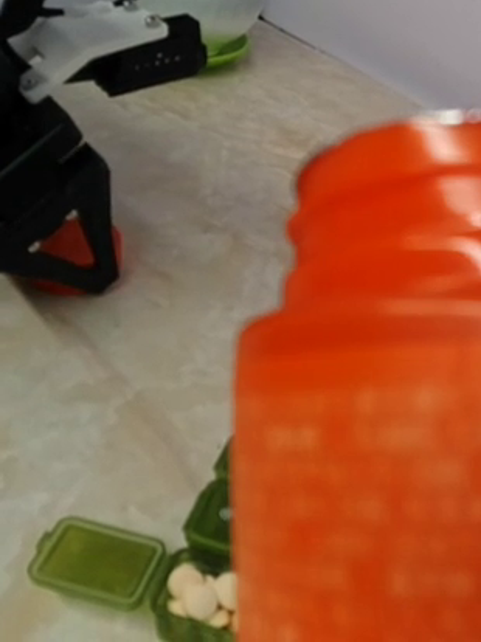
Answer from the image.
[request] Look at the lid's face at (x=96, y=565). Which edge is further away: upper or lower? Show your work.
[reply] Normal (right, down, forward): (0.03, -0.80, -0.60)
Result: upper
